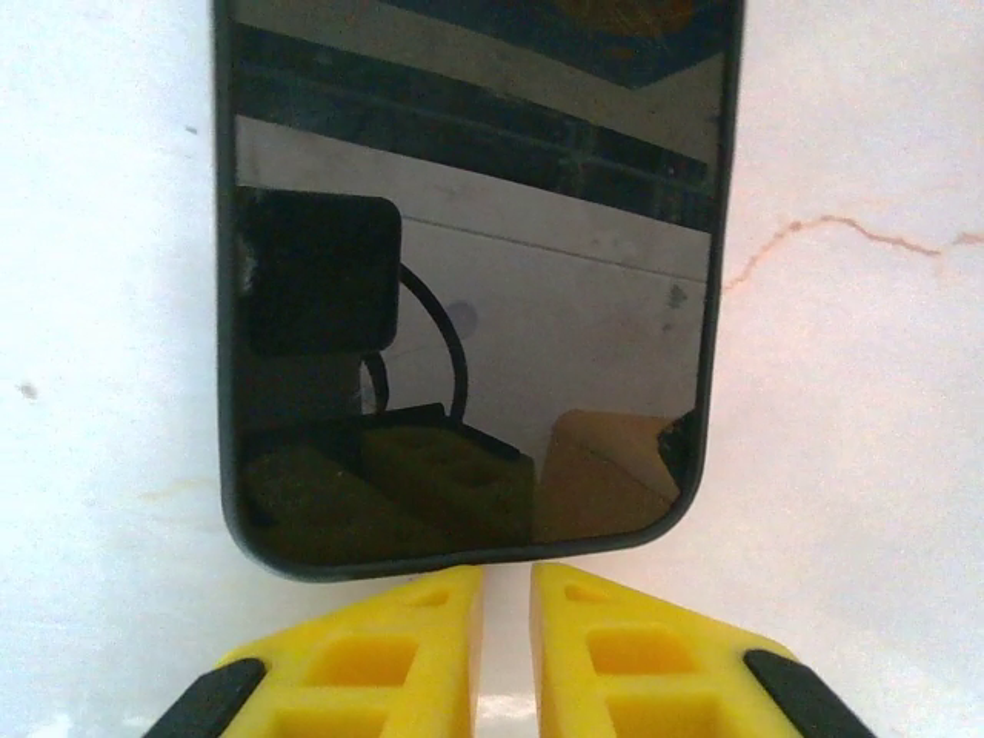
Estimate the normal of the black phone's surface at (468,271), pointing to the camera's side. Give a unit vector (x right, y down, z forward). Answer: x=0.35, y=0.12, z=-0.93
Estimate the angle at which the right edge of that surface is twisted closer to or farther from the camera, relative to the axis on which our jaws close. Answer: 21° farther from the camera
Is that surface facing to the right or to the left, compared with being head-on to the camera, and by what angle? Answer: 18° to the right
